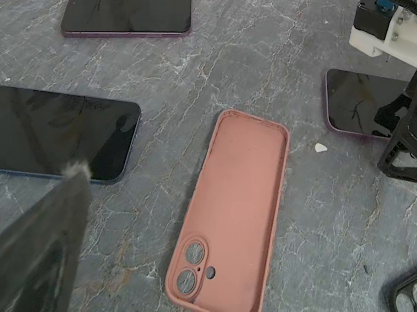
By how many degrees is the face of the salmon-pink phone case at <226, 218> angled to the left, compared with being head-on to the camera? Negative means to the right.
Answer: -3
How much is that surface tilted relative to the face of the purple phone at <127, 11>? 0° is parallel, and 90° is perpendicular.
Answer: 3°
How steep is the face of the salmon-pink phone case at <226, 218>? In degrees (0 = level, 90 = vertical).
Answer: 1°
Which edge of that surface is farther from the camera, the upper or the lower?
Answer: the upper edge
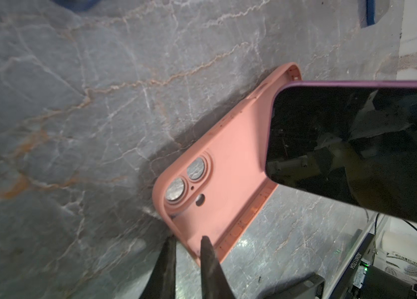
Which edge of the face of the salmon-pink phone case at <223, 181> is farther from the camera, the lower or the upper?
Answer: the lower edge
